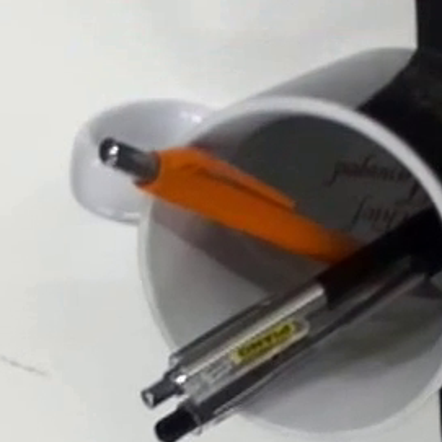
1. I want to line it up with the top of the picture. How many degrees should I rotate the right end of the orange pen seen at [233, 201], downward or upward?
turn it 24° upward
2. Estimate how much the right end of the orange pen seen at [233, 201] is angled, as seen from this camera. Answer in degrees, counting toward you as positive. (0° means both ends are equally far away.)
-43
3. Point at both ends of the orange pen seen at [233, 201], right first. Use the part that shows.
[356, 256] and [101, 143]
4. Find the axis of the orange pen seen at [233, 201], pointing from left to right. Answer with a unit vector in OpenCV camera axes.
x=0.70, y=0.27, z=0.67
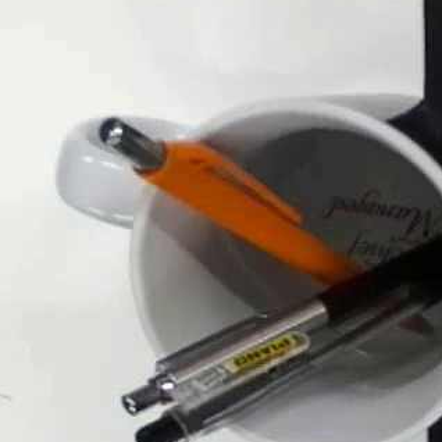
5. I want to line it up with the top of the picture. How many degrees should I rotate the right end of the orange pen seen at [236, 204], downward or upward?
turn it 33° upward
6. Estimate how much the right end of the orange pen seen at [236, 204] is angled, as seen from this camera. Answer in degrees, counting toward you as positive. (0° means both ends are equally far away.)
-44
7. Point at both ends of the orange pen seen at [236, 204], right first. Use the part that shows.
[354, 279] and [104, 120]
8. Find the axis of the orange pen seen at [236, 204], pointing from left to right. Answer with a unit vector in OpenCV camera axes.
x=0.63, y=0.38, z=0.67
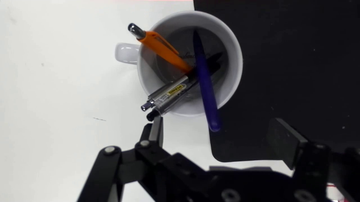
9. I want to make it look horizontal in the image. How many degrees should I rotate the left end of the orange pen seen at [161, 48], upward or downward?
turn it 37° downward
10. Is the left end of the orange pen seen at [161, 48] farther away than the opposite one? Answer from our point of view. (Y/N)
N
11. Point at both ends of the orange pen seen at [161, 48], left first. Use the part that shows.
[129, 24] and [190, 70]
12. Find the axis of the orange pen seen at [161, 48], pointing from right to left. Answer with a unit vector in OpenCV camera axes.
x=-0.52, y=-0.23, z=-0.83
